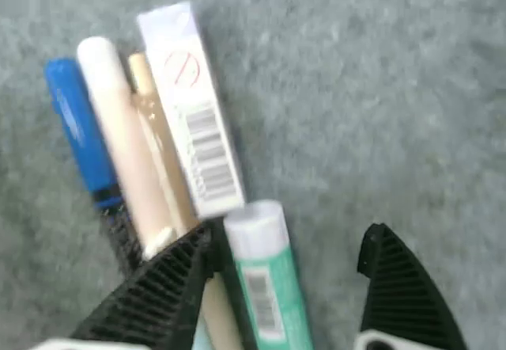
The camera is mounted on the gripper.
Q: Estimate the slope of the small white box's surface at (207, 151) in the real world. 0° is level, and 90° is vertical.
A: 1 degree
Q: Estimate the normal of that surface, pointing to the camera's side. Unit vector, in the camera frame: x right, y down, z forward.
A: (-0.01, 0.25, -0.97)
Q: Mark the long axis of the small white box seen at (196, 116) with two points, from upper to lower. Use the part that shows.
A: (162, 7) and (225, 212)
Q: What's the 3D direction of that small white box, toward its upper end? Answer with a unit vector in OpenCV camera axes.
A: (-0.26, -0.94, -0.20)
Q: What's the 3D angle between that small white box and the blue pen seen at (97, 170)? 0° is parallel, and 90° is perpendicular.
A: 3 degrees
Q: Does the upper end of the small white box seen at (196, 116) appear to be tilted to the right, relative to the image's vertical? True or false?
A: False
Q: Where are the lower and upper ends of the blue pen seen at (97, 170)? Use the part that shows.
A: (136, 271) and (55, 59)
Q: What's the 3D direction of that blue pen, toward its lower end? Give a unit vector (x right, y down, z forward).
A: (0.24, 0.94, 0.24)
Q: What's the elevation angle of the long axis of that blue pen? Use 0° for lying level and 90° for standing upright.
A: 1 degree
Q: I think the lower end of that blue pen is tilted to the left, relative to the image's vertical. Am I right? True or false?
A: False
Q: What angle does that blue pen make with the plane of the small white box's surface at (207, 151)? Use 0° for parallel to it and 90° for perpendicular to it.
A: 0 degrees
